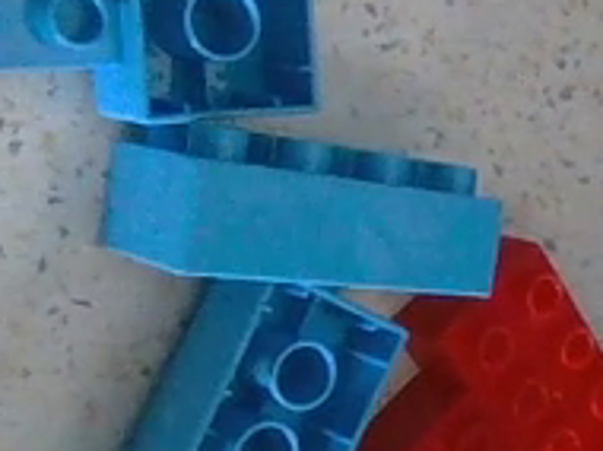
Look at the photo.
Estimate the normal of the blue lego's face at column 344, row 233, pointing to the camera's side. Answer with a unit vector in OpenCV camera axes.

[0.48, 0.12, -0.87]

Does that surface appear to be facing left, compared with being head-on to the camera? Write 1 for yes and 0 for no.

0

